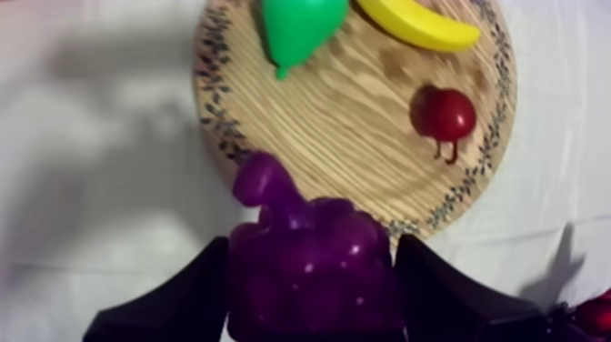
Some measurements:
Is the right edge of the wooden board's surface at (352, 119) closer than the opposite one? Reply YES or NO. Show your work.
Normal (right, down, forward): x=0.24, y=0.18, z=-0.95
Result: NO
